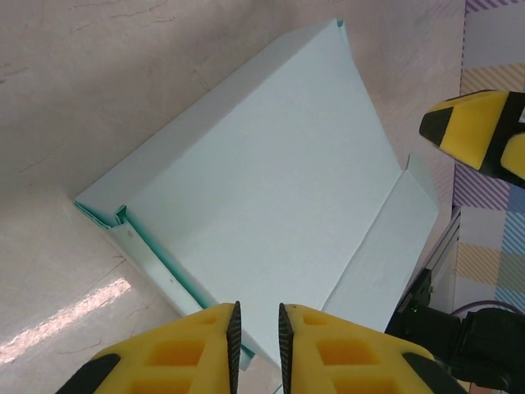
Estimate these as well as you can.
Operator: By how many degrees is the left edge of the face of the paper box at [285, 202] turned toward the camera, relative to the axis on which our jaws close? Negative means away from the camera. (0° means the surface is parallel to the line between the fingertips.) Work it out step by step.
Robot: Normal (right, down, forward): x=0.62, y=-0.01, z=-0.78
Line between the fingertips: x=1.00, y=-0.01, z=0.01
Result: 38
